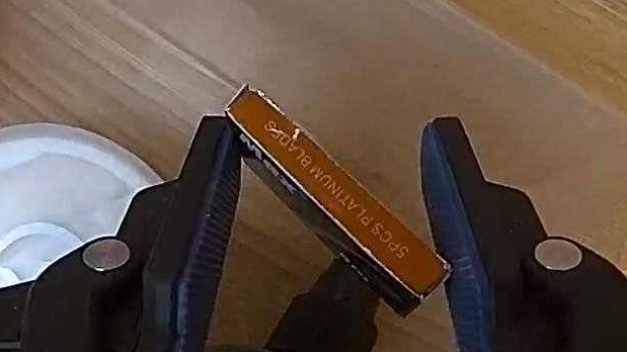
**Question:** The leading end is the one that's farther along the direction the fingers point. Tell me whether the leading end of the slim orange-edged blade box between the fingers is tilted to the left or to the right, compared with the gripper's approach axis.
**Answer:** To the left.

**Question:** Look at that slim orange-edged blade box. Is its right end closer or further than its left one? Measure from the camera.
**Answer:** Closer.

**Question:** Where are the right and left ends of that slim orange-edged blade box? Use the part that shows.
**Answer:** x=431, y=295 and x=230, y=95

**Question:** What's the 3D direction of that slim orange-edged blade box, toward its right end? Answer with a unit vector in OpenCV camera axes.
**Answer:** [0.67, 0.69, -0.26]

